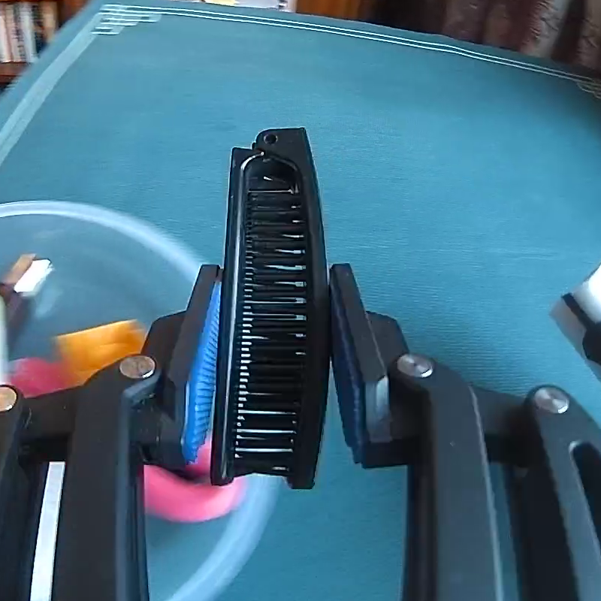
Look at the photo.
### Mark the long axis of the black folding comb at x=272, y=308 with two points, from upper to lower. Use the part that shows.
x=276, y=126 and x=269, y=488

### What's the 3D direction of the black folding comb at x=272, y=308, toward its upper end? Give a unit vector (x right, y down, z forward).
[-0.01, -0.95, 0.31]

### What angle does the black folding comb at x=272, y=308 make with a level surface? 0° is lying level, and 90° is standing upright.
15°.

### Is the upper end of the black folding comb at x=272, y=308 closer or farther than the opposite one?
Farther.

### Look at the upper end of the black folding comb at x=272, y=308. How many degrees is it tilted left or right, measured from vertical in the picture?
1° right.

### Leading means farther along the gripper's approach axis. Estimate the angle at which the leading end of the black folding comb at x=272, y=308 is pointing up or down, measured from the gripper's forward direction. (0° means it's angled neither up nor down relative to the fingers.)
40° up.

